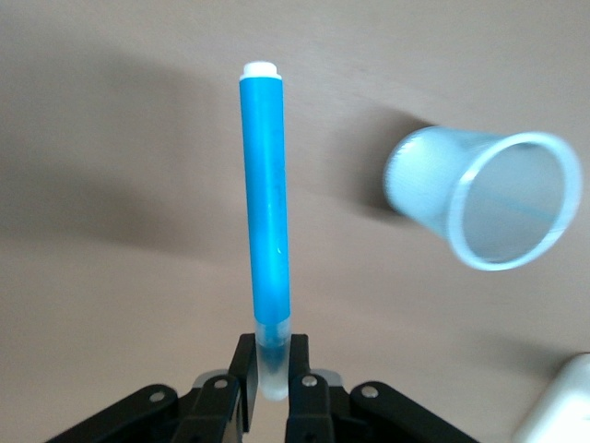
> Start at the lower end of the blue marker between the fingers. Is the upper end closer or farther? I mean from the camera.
Closer
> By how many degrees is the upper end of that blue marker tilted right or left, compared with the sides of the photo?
Left by 3 deg
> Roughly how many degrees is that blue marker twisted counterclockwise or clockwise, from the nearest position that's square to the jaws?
Counterclockwise by 1 deg
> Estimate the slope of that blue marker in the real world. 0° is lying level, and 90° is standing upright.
6 deg
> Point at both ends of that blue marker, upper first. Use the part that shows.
x=260, y=62 and x=276, y=400
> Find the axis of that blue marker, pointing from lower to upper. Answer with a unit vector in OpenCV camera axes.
[-0.03, -0.96, -0.26]
